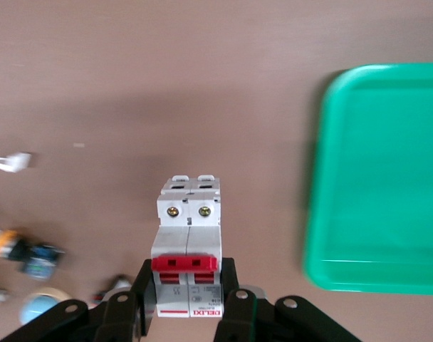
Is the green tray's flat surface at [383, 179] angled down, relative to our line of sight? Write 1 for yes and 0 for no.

1

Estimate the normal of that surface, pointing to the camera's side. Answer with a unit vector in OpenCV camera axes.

[-0.03, 0.33, -0.94]

